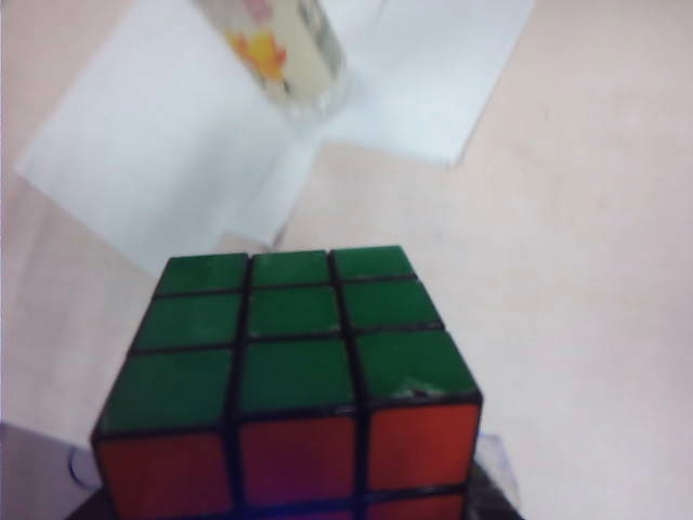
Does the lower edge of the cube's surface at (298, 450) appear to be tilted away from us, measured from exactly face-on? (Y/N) Y
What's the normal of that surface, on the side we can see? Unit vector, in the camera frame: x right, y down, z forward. x=0.14, y=0.40, z=-0.91
